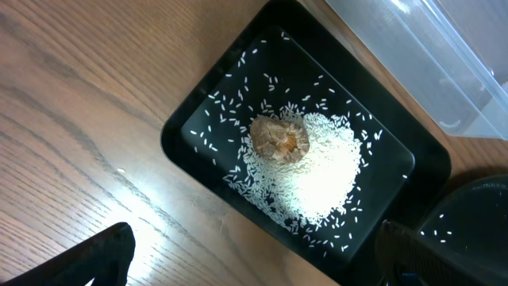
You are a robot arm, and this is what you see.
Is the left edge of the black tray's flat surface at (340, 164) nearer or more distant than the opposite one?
nearer
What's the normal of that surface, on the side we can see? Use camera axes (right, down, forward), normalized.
x=0.22, y=0.04, z=-0.98
